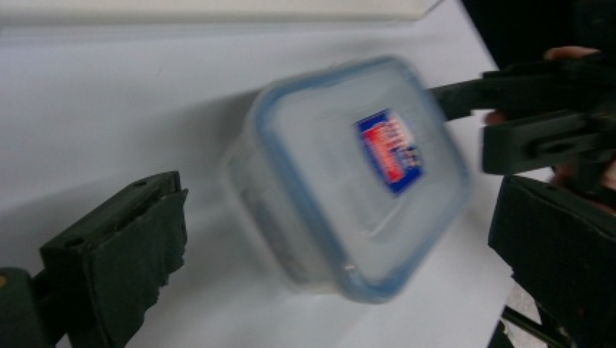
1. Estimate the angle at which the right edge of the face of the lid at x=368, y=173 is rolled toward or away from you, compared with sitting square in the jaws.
33° away from me
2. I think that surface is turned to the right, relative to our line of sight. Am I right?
yes
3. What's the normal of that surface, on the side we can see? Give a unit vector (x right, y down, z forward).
(0.54, -0.32, -0.78)
